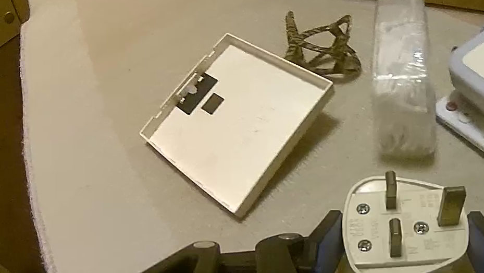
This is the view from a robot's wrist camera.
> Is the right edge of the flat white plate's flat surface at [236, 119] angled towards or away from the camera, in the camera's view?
Towards the camera
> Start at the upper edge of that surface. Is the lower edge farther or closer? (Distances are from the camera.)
Closer
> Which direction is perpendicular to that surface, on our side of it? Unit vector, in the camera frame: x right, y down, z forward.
(-0.39, -0.50, -0.77)
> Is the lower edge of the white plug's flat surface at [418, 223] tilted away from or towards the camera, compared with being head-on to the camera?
Towards the camera
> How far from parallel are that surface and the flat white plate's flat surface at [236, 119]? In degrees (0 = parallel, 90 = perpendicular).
4°
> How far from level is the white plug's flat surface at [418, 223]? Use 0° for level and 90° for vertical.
10°
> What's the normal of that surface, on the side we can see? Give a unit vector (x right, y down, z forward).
(-0.36, -0.57, -0.74)
